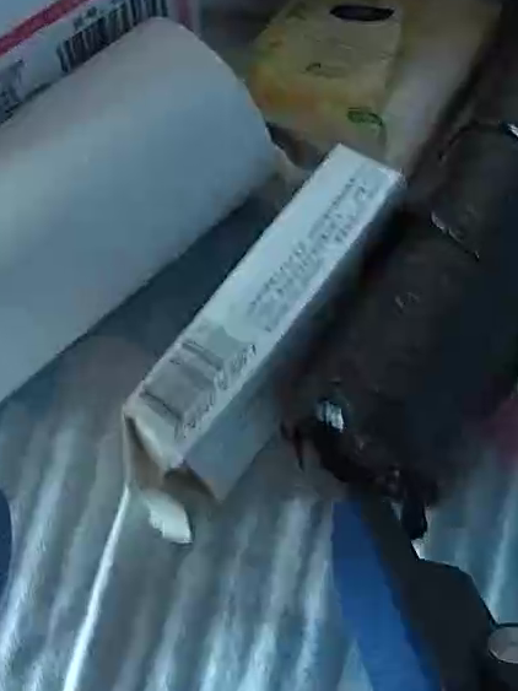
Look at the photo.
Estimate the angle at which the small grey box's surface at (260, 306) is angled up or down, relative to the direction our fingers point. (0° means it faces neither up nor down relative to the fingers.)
Up by 41 deg

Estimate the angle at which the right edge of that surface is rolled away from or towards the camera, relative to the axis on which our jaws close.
Towards the camera by 14 deg

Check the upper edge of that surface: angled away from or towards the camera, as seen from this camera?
Away from the camera

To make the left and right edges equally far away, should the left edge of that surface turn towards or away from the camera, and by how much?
Turn it towards the camera by 8 deg

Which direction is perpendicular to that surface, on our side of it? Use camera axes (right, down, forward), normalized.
x=-0.13, y=-0.38, z=-0.92

